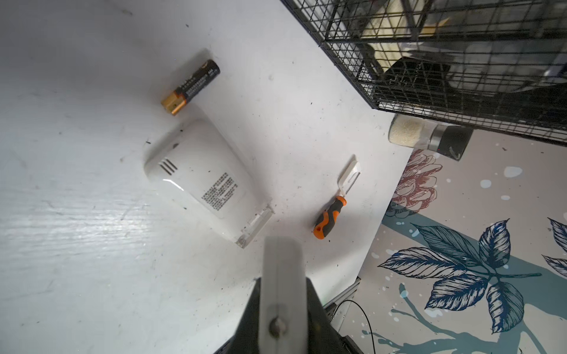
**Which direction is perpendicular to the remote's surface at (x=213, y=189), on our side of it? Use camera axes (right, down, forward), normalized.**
x=0.68, y=0.37, z=-0.64

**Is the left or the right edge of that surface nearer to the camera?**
Left.

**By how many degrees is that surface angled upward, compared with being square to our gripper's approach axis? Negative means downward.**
-2

